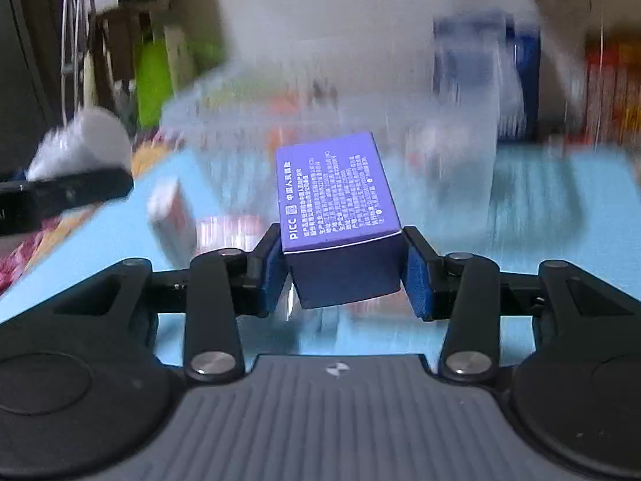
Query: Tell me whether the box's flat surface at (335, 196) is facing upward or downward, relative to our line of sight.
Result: upward
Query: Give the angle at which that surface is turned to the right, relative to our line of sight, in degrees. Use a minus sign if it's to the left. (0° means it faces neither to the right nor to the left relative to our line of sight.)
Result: -12
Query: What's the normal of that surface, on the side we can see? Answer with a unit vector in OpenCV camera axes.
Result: x=-0.18, y=-0.56, z=-0.81
